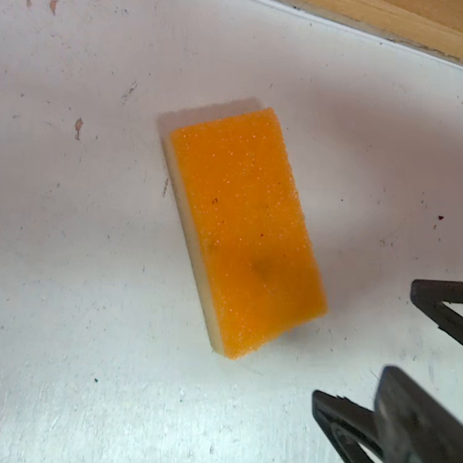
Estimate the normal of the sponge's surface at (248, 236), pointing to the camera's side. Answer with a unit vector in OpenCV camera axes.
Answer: [0.50, -0.01, -0.87]
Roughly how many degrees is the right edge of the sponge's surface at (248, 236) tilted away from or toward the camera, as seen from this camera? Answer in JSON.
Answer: {"direction": "away", "degrees": 32}
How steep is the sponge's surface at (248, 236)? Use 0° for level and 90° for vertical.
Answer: 1°
